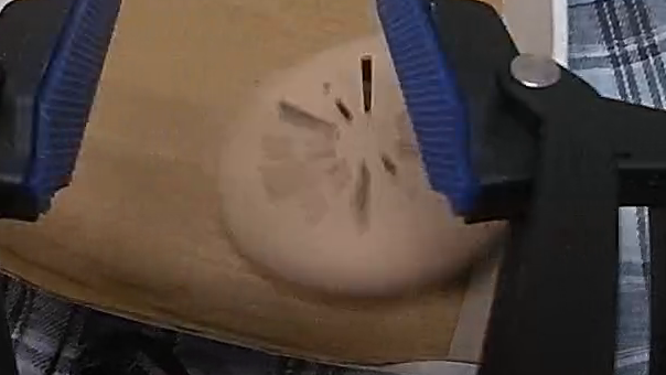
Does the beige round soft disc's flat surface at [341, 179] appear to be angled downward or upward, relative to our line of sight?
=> Up
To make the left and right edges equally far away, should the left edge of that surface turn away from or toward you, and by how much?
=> Turn it 1 degree away from me
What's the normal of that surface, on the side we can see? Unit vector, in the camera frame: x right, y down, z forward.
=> (0.00, -0.27, -0.96)
